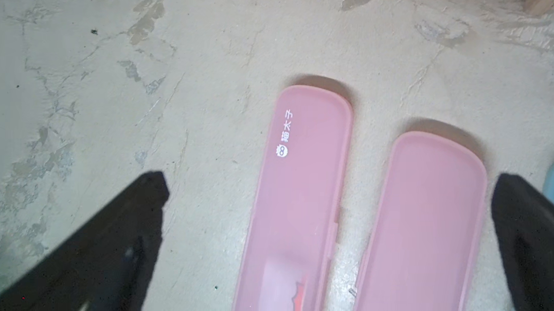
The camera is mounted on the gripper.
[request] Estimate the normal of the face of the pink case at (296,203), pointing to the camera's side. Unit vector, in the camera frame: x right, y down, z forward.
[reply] [-0.42, 0.11, -0.90]
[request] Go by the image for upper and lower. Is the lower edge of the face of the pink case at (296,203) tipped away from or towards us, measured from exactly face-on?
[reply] Away
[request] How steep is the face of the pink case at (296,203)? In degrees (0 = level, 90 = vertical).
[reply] 2°
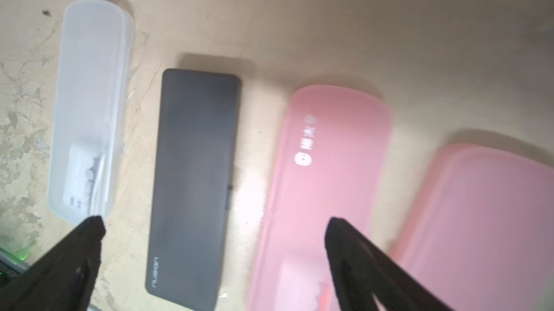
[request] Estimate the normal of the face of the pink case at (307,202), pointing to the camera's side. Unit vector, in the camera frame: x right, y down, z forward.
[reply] [0.01, 0.27, -0.96]
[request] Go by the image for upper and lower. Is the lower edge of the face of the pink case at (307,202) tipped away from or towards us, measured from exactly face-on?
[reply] Away
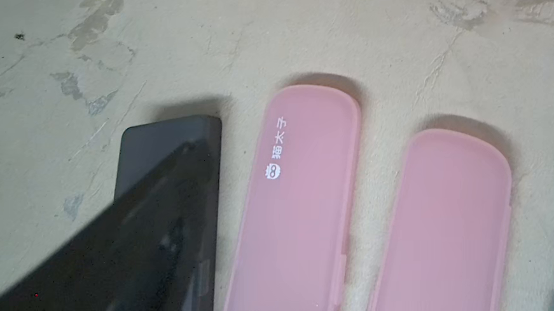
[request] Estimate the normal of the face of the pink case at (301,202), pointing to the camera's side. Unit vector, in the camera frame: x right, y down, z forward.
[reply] [-0.40, 0.01, -0.92]
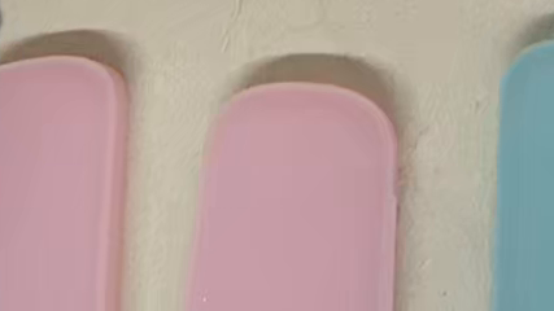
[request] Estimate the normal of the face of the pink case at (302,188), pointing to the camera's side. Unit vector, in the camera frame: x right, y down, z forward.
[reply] [-0.26, 0.03, -0.96]
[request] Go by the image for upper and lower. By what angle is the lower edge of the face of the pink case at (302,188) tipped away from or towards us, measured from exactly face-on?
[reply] 3° away
